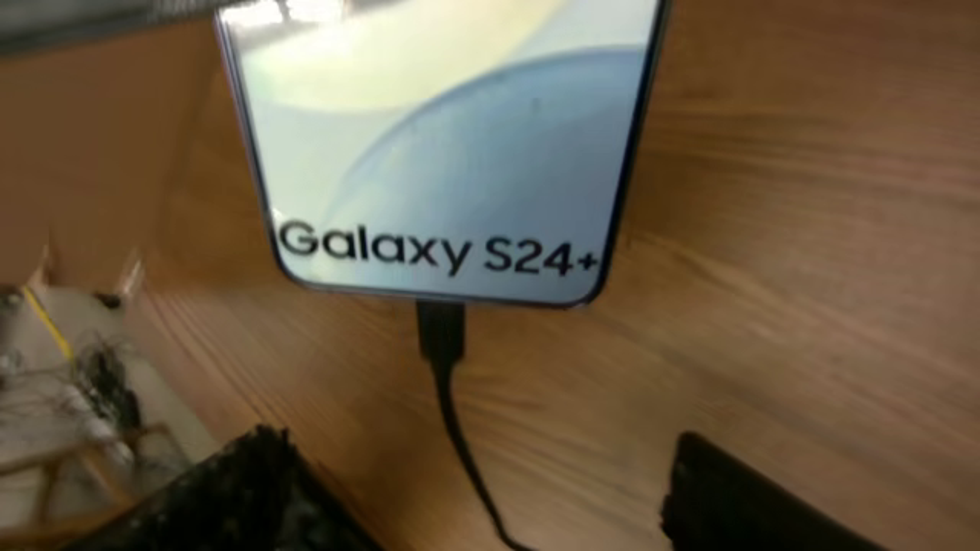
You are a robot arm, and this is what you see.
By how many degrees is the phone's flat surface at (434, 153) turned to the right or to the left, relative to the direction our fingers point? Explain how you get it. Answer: Normal (right, down, forward): [-0.06, 0.58, -0.81]
Fingers: [0.00, -0.42, 0.91]
Result: 3 degrees left
